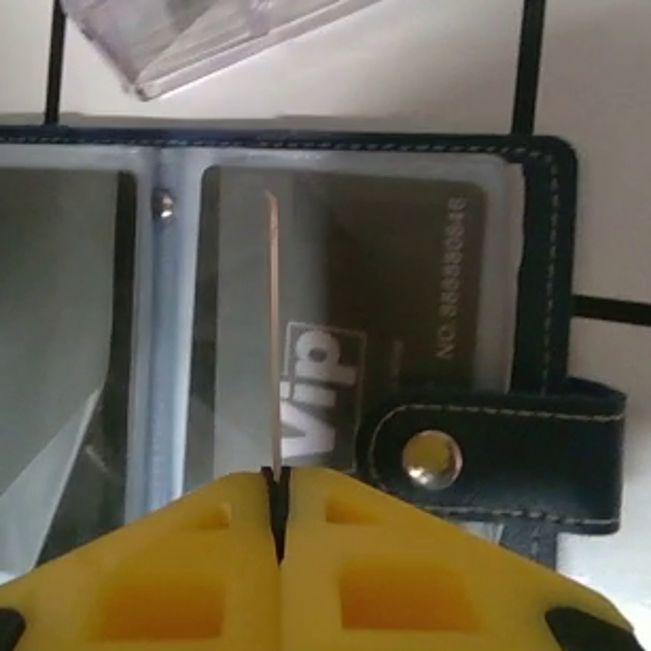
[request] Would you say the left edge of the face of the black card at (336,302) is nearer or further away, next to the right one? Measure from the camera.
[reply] further away
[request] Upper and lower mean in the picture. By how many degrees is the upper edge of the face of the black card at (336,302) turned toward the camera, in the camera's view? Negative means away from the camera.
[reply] 4
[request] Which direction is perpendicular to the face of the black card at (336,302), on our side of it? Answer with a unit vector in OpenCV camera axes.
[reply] x=-0.37, y=0.09, z=-0.93
